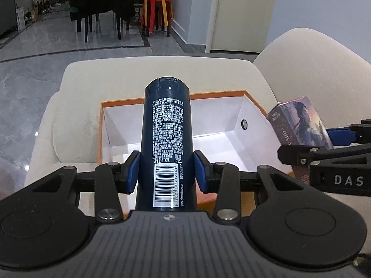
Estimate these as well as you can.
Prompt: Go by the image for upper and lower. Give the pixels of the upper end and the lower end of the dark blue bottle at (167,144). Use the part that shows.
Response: (167,77) and (167,211)

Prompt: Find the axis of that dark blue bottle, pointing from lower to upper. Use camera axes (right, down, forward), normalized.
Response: [-0.04, -0.88, 0.47]

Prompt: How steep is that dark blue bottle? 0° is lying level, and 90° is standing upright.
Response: 16°

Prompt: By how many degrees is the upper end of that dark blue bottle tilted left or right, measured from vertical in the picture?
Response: 0°

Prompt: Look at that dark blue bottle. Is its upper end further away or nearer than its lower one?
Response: Further away

